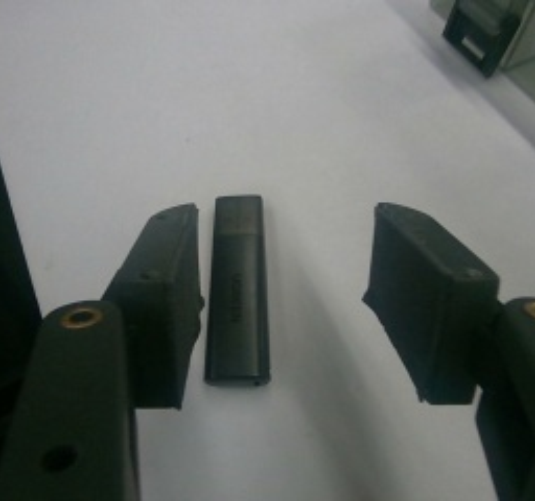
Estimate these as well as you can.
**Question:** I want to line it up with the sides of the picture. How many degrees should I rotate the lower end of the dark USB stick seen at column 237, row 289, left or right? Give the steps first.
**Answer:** Ends: lower column 237, row 385; upper column 237, row 197
Result: 0 deg

